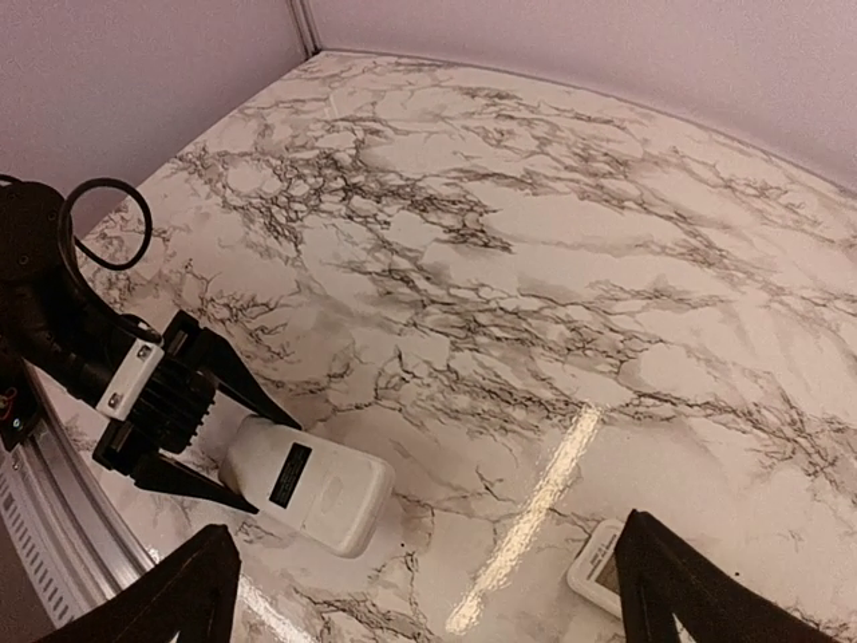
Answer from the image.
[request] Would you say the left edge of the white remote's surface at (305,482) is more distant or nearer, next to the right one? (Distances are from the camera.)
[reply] More distant.
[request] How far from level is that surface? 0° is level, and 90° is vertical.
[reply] 22 deg.
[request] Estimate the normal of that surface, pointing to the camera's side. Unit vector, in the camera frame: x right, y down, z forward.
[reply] x=-0.49, y=-0.54, z=-0.69
